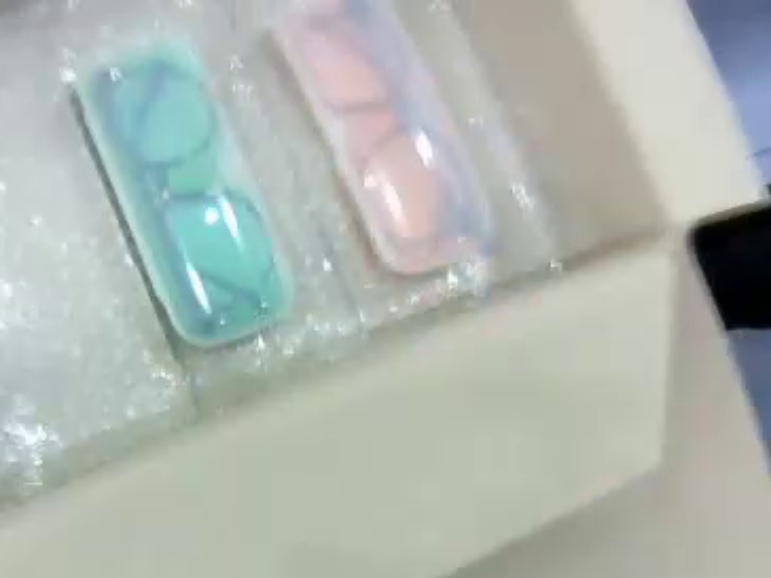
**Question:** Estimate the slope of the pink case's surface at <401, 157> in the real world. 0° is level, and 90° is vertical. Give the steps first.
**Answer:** Normal (right, down, forward): [0.14, -0.09, -0.99]
Up: [0.29, -0.17, -0.94]
Result: 10°

